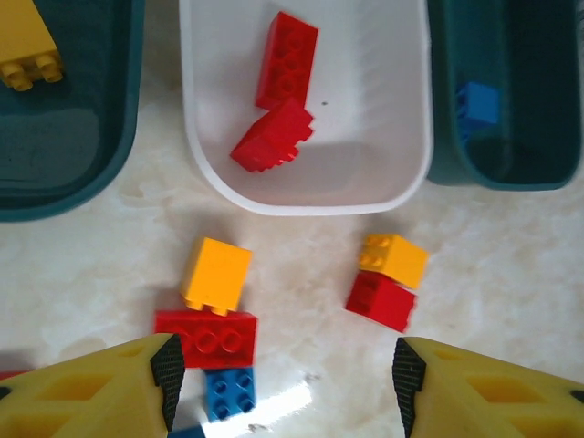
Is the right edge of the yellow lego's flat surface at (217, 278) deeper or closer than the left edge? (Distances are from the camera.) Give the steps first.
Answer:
Normal (right, down, forward): x=0.41, y=-0.02, z=-0.91
Result: deeper
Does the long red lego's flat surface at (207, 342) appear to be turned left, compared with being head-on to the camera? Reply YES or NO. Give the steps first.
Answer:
Normal (right, down, forward): x=0.43, y=-0.05, z=-0.90
Result: NO
